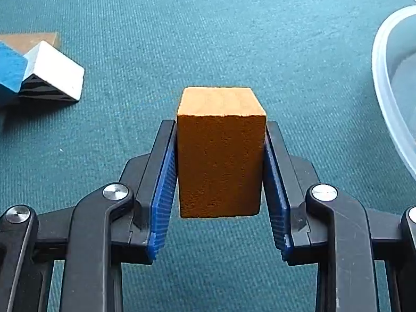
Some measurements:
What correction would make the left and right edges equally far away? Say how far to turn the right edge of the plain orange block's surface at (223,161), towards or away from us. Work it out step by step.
Normal (right, down, forward): [-0.01, 0.42, -0.91]
Result: turn it 2° towards us

